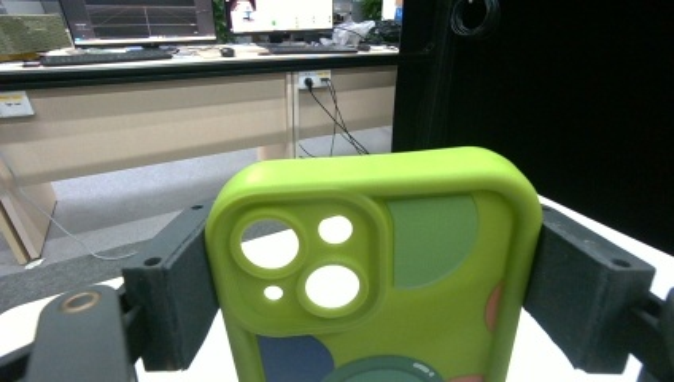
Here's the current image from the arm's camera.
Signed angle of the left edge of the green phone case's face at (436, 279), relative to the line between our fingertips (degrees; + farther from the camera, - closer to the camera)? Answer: -1
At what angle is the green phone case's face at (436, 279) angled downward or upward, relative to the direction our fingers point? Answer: downward by 3 degrees
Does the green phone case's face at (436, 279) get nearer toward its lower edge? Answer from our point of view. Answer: nope
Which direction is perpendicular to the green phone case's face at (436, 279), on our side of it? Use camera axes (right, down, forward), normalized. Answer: (0.03, 0.34, -0.94)
